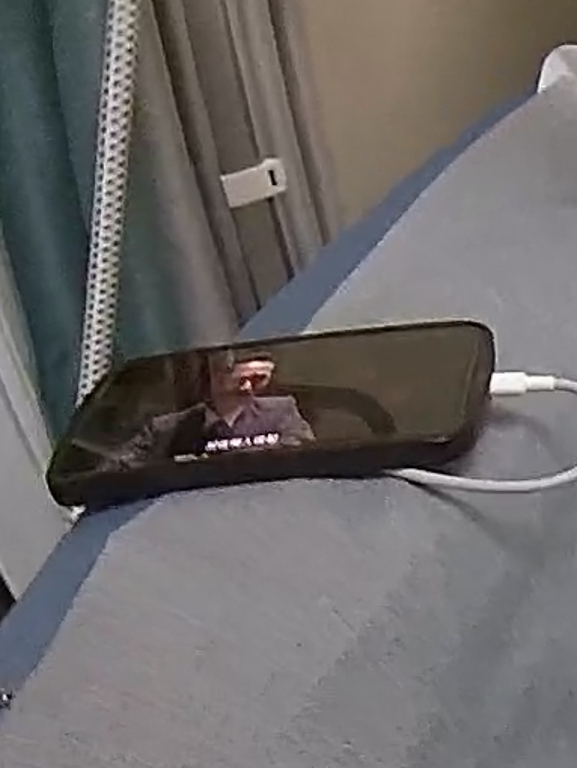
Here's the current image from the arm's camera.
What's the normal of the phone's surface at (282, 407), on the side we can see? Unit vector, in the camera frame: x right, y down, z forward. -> [-0.21, -0.83, -0.52]
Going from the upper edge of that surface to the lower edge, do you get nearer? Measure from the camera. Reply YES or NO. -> YES
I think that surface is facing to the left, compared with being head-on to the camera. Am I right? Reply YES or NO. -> YES
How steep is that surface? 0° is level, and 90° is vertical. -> 8°
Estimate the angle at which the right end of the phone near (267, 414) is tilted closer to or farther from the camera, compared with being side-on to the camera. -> closer to the camera by 17°
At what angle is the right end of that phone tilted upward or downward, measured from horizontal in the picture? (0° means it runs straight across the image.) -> upward by 8°
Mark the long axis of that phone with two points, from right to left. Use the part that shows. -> (494, 390) and (45, 452)
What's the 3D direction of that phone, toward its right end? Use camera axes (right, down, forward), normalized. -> [0.96, -0.08, -0.27]
